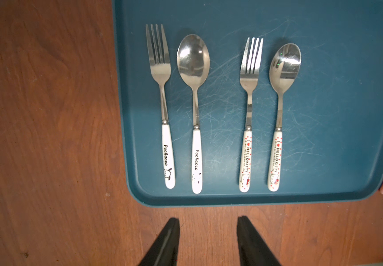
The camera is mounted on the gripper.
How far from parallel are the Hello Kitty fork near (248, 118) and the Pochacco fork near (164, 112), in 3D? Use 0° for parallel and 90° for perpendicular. 3°
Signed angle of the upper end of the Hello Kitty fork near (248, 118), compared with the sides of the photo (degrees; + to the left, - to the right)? -3
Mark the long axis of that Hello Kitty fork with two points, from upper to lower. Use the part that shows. (252, 37) and (244, 192)
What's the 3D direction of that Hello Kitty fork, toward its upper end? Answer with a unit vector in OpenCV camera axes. [-0.01, -0.99, -0.15]
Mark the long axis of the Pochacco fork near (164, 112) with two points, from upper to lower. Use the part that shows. (157, 24) and (170, 188)
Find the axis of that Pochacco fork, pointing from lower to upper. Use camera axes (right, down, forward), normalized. [-0.06, -0.99, -0.12]
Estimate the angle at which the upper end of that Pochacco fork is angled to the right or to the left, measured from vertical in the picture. 5° left
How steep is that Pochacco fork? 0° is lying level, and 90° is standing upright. 6°
